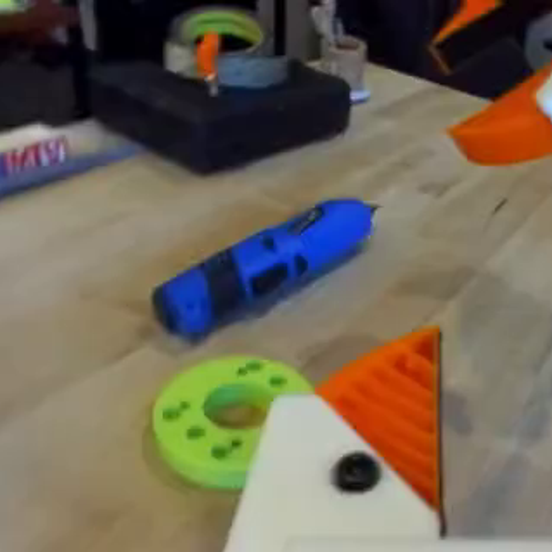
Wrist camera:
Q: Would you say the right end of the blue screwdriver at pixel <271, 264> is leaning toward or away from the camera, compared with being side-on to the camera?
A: Away.
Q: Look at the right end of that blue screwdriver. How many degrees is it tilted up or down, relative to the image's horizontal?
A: 27 degrees up.
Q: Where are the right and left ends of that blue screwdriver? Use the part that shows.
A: <376, 211> and <158, 321>
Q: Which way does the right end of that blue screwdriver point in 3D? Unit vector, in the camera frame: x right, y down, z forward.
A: [0.73, -0.40, 0.55]
